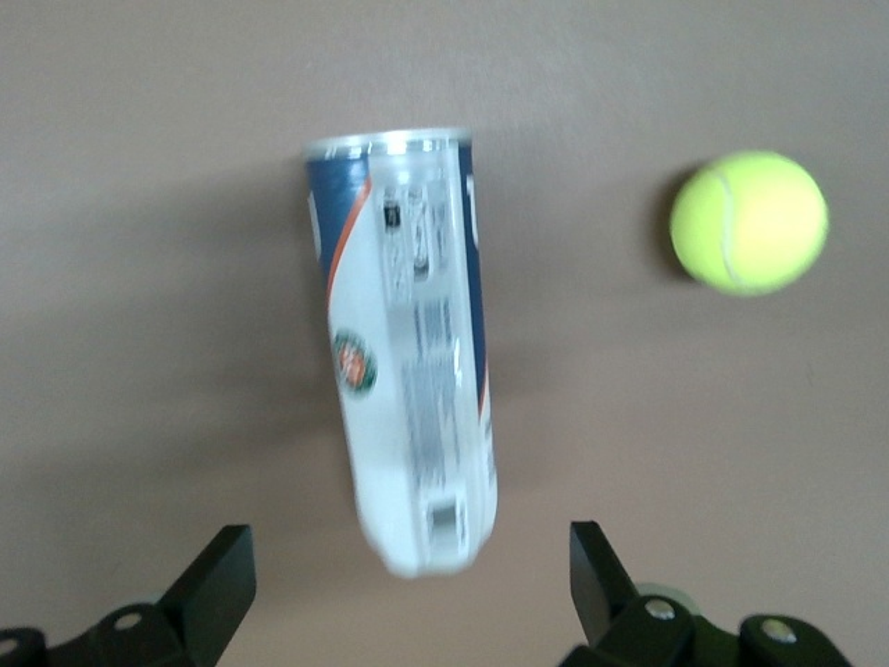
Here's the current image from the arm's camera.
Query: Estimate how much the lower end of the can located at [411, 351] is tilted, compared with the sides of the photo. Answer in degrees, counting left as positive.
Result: -4
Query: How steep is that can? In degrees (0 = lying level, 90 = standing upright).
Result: 1°
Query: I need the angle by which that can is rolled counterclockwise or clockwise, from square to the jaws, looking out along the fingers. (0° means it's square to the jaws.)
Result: counterclockwise by 2°
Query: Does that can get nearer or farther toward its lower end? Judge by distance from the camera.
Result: farther
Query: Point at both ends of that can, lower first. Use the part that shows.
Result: [426, 575] and [397, 131]
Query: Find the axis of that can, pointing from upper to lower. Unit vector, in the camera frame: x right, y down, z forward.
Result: (0.04, 0.95, 0.30)
